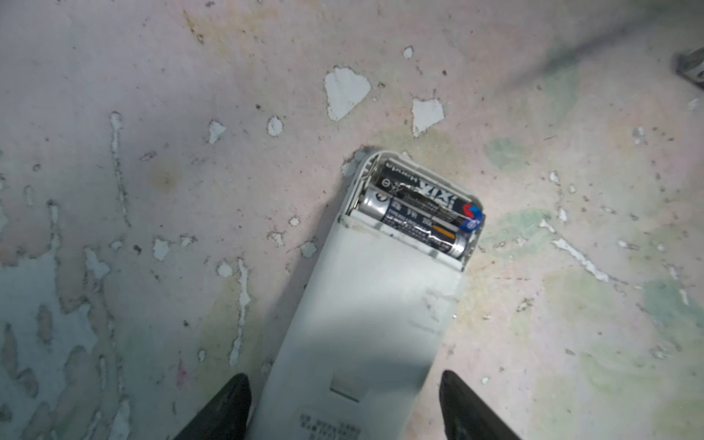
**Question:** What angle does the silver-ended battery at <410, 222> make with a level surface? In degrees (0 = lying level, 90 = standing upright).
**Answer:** 7°

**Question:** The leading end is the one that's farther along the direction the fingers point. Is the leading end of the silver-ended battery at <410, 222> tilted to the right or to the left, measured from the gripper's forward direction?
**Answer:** Left

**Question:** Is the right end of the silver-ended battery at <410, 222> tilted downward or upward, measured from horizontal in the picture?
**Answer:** Down

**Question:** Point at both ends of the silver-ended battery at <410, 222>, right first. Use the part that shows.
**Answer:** <464, 251> and <362, 195>

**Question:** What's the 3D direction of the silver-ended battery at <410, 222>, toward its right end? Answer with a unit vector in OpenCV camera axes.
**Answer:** (0.89, 0.45, -0.04)

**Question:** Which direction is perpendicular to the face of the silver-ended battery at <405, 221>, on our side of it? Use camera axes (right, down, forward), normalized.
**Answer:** (0.09, -0.32, -0.94)

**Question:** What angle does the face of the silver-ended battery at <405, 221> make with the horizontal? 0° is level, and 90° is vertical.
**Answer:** 15°

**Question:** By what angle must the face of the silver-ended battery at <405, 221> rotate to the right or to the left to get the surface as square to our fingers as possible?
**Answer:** Turn it 3° left

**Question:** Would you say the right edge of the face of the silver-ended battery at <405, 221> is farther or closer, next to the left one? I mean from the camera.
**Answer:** Farther

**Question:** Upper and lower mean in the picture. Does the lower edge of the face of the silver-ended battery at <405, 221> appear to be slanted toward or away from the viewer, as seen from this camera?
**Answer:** Toward

